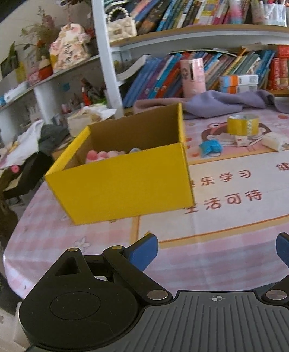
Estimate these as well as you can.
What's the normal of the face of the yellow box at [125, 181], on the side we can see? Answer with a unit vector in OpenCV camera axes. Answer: (-0.10, 0.59, -0.80)
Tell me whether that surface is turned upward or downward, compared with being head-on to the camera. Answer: Down.
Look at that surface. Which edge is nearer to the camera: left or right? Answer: Right.
